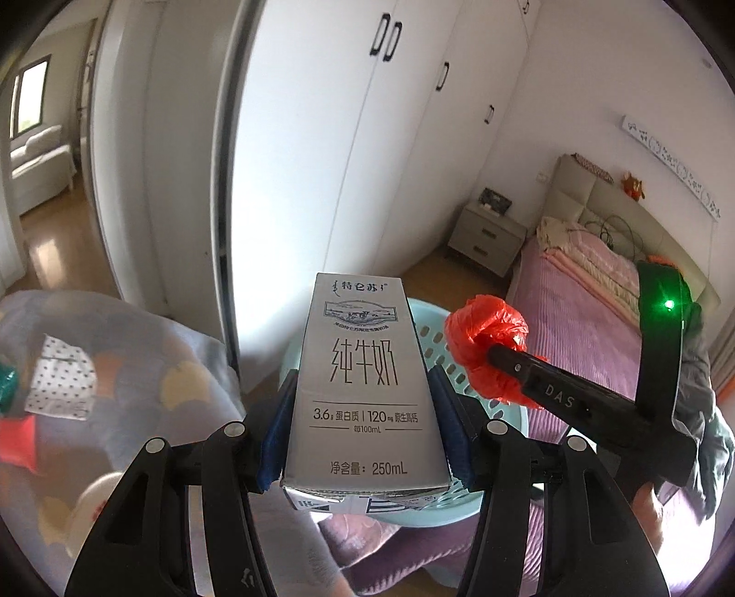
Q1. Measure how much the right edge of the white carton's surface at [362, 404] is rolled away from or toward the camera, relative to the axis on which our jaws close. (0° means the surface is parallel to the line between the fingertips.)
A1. away by 4 degrees

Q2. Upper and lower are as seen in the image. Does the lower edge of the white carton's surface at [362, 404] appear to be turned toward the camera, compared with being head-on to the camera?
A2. yes

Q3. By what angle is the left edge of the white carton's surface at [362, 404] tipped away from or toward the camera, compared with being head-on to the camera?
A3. toward by 5 degrees

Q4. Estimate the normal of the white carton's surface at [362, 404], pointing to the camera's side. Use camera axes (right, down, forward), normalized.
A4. [0.09, -0.80, -0.59]

